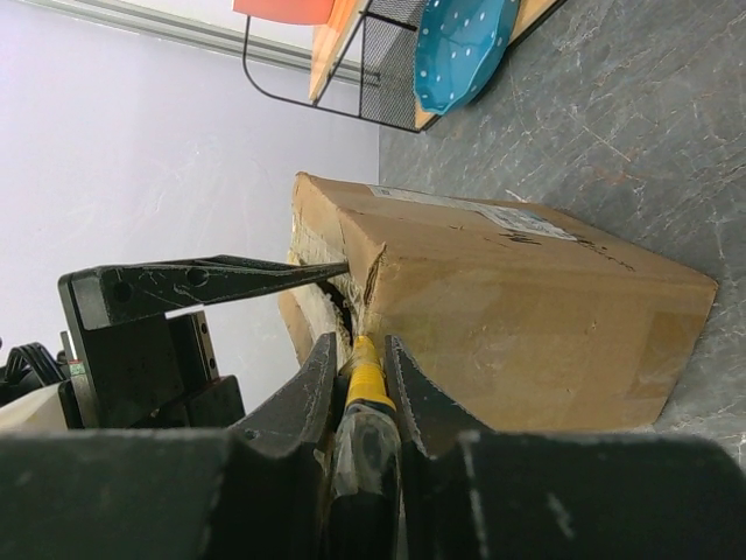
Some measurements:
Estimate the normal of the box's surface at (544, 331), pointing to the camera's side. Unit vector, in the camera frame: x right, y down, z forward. x=0.34, y=0.36, z=-0.87
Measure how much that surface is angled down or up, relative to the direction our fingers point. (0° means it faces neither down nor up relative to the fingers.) up by 27 deg
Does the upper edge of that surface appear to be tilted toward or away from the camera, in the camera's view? toward
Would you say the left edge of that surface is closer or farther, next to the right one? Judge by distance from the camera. closer
